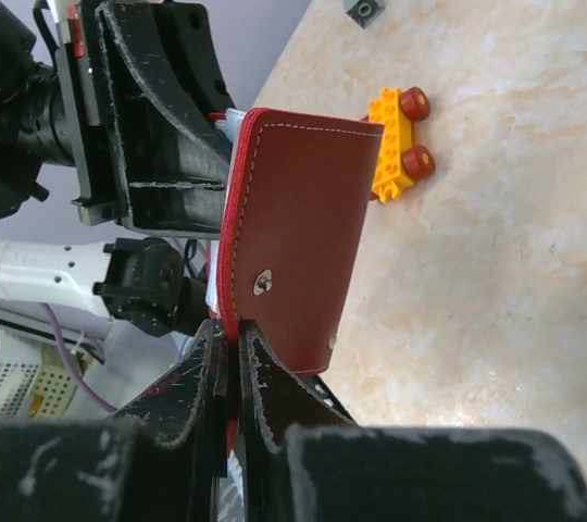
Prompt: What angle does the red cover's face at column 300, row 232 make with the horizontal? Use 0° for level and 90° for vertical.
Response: 81 degrees

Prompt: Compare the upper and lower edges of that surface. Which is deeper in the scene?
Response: lower

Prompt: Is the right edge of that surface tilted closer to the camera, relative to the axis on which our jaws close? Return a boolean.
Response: false

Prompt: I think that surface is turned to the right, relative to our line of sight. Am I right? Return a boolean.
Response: true

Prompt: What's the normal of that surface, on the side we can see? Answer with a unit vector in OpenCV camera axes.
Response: [0.64, 0.31, -0.70]

